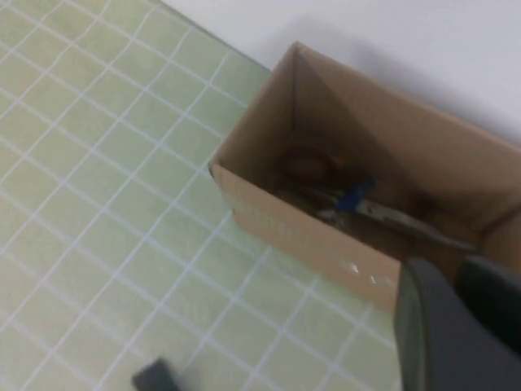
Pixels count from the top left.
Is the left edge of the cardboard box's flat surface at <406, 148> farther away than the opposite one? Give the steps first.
Normal (right, down, forward): x=-0.53, y=0.78, z=-0.32
Result: yes
